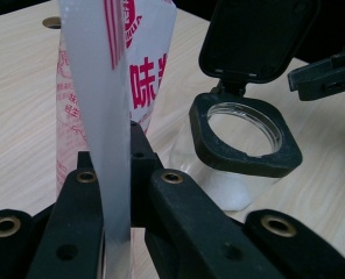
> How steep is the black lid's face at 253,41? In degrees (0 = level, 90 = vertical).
82°.
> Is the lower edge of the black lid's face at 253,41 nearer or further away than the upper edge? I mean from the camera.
Further away.
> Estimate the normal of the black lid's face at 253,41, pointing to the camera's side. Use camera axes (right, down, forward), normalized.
[-0.01, 0.63, -0.78]
